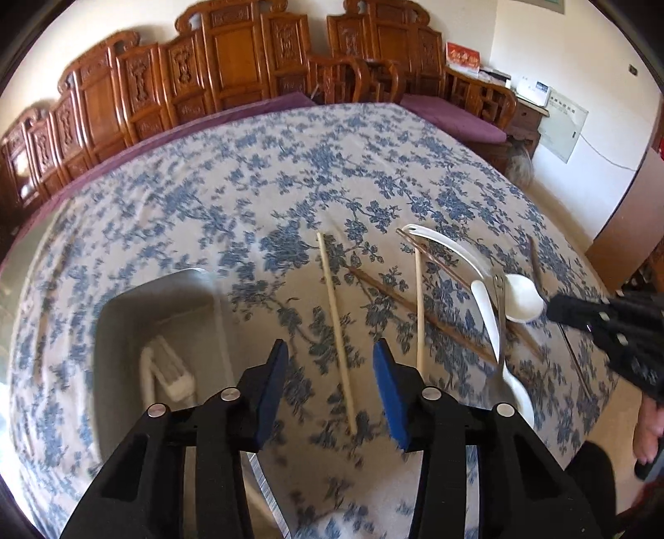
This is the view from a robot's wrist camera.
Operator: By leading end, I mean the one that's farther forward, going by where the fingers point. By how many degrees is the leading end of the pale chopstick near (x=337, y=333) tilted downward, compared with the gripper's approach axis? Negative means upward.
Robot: -40
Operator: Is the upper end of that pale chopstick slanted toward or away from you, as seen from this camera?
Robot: away
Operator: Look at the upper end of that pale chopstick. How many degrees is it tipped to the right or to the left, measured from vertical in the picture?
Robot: left by 10 deg
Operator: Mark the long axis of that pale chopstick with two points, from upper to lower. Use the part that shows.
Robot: (x=320, y=232) and (x=355, y=434)
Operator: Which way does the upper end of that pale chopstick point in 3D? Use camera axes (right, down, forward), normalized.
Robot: [-0.14, -0.79, 0.60]
